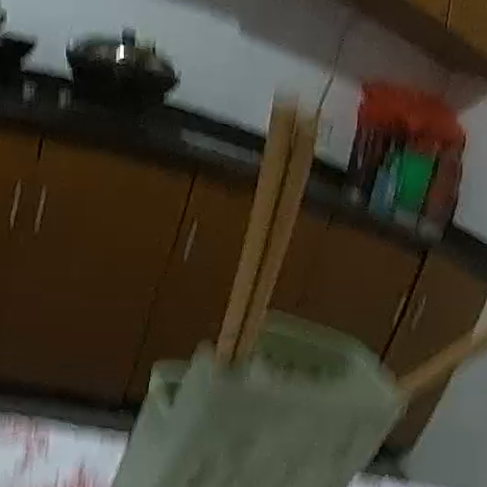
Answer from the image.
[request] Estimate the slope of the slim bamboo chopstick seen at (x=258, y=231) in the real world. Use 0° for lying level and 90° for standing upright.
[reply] 60°
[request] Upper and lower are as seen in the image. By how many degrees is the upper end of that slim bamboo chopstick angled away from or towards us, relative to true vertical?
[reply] towards by 30°
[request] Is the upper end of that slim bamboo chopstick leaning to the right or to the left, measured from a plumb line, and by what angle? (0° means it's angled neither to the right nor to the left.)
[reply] left by 4°
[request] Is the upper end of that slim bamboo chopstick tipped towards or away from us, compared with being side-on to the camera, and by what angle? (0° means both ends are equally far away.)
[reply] towards by 41°
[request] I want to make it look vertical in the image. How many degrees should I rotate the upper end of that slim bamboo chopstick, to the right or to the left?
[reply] turn it left by 14°
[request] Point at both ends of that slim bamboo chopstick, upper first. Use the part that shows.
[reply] (x=287, y=98) and (x=220, y=362)
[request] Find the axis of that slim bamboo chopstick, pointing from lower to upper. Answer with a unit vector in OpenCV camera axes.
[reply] (0.21, -0.74, -0.64)
